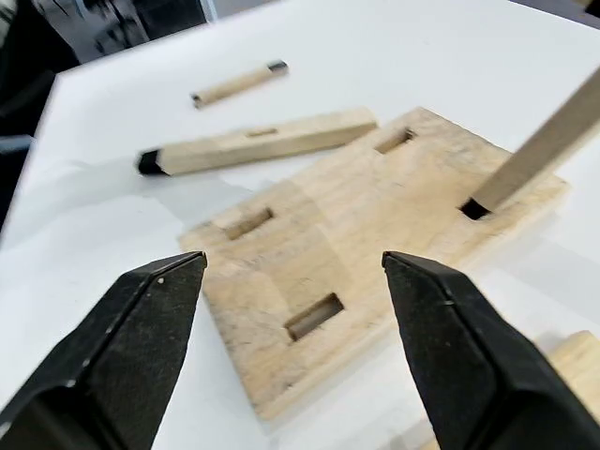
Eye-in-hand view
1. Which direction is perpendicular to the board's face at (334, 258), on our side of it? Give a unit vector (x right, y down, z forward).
[-0.14, -0.61, -0.78]
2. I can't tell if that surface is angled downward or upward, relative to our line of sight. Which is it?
Up.
